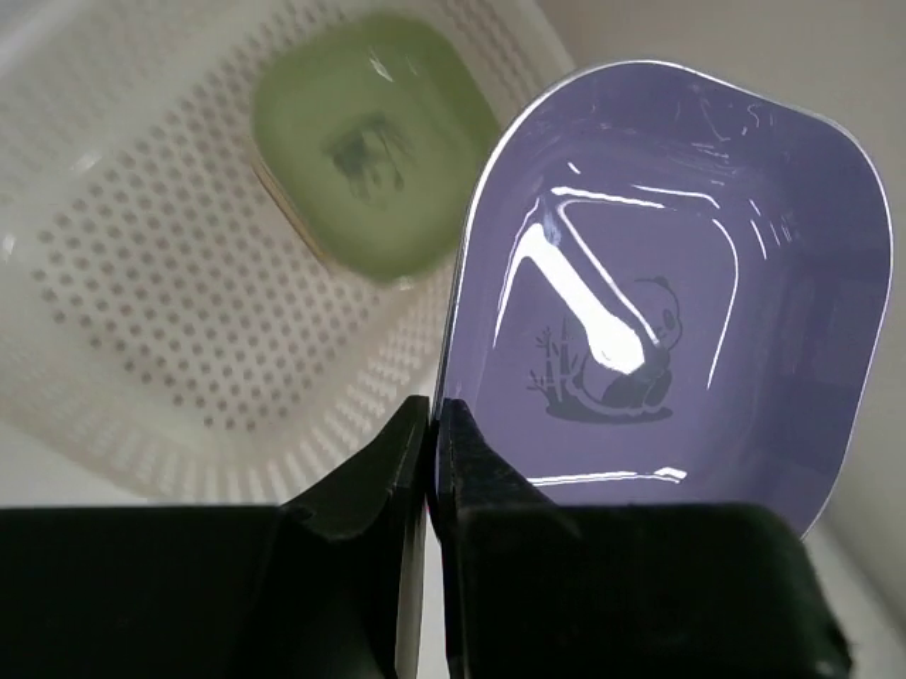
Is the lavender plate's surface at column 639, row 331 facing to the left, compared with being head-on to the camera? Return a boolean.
False
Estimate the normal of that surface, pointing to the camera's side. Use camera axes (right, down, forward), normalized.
[0.21, 0.06, -0.97]
